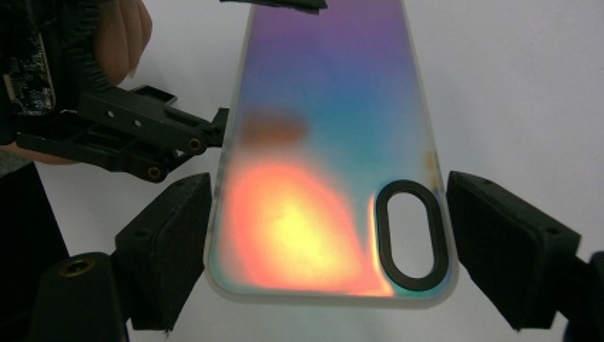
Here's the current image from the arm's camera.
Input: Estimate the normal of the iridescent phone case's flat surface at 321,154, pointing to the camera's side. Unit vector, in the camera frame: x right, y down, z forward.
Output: (-0.01, -0.49, -0.87)
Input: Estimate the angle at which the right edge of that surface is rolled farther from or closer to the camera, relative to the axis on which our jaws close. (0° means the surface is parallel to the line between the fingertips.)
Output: 1° closer
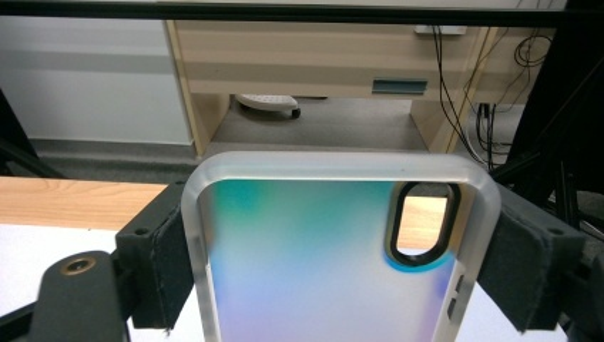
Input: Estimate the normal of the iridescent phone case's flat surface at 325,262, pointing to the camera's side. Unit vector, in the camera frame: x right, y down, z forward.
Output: (0.07, 0.41, -0.91)
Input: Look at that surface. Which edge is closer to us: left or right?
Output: left
